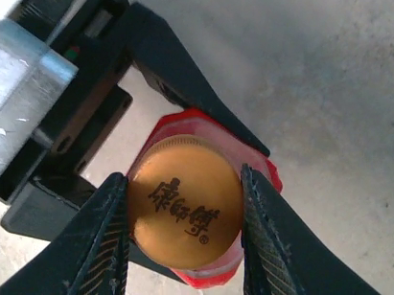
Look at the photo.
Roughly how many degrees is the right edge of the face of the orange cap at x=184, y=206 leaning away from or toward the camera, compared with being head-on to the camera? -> 3° away from the camera
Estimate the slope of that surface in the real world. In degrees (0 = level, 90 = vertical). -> 13°
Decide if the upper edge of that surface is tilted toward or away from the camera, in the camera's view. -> toward the camera
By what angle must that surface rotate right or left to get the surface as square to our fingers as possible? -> turn it 4° left
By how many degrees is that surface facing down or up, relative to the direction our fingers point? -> 35° up
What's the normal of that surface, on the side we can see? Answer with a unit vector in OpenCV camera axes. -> (0.08, 0.09, -0.99)
